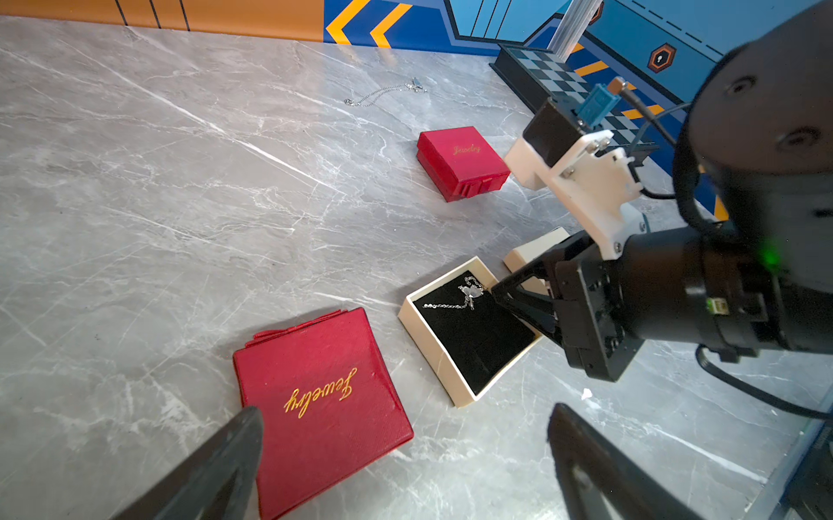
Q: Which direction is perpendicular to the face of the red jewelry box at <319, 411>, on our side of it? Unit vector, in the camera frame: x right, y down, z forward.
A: [0.26, -0.56, -0.79]
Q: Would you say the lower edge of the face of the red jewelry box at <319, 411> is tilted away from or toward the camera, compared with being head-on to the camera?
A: toward the camera
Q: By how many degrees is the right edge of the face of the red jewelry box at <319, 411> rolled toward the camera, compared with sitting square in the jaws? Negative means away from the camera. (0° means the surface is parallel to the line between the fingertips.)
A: -14
